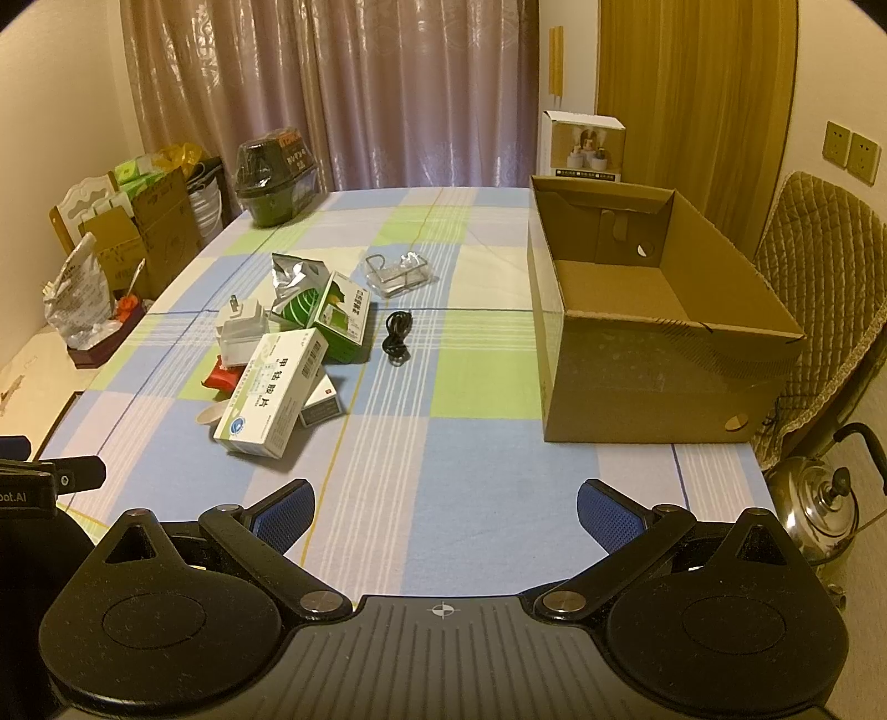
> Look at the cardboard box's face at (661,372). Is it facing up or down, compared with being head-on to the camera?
Down
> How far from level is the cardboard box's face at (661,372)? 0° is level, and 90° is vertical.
89°
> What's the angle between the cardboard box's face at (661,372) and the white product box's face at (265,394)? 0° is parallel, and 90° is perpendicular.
78°
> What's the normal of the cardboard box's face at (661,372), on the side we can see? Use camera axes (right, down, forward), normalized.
(-0.12, 0.64, -0.76)
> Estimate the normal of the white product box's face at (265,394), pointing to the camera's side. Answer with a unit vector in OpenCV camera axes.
(-0.31, -0.60, -0.73)
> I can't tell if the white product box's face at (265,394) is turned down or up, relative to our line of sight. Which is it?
Up
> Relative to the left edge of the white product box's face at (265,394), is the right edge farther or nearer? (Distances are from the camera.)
Nearer
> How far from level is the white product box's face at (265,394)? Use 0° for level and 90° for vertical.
18°
